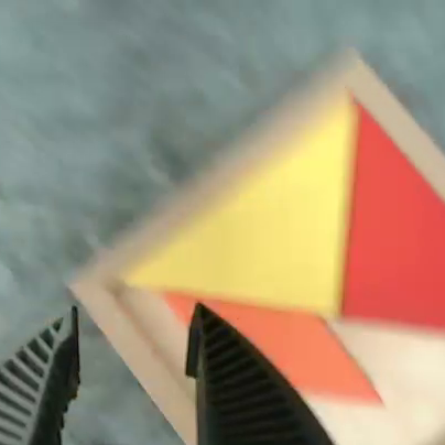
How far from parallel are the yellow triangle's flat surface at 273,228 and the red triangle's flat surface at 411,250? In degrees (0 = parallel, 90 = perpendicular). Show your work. Normal (right, down, forward): (0.16, -0.09, -0.98)
Other normal: (0.15, -0.11, -0.98)
Result: 1°
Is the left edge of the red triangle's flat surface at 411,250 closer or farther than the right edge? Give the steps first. Normal (right, down, forward): (0.15, -0.11, -0.98)
Result: closer
